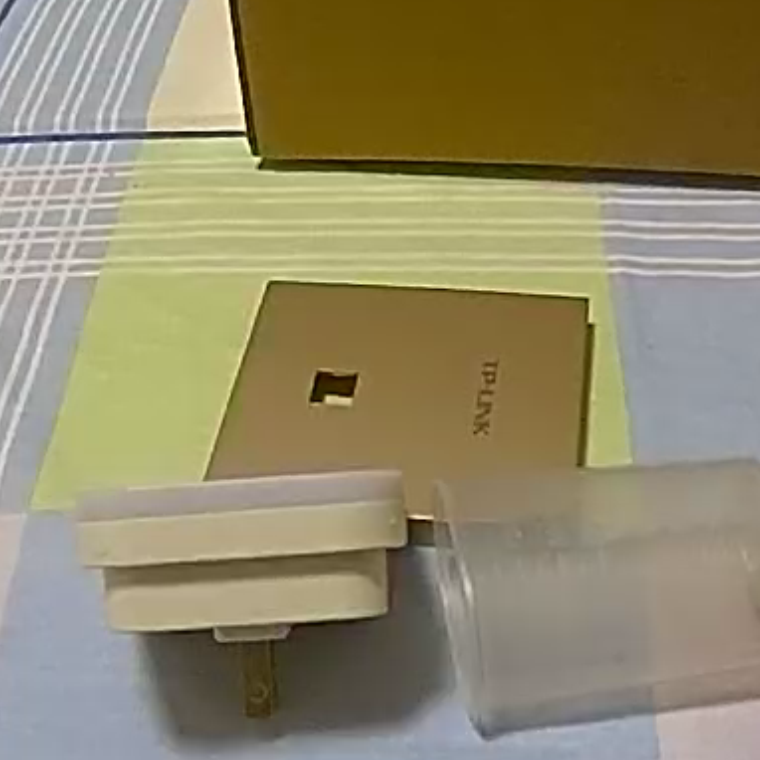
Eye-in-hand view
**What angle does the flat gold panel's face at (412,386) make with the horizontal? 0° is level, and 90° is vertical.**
0 degrees

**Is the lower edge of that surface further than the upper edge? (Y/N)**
N

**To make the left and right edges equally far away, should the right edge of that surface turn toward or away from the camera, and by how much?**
turn it away from the camera by 3 degrees

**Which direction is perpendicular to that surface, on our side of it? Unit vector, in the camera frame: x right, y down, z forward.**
x=-0.06, y=-0.74, z=-0.67

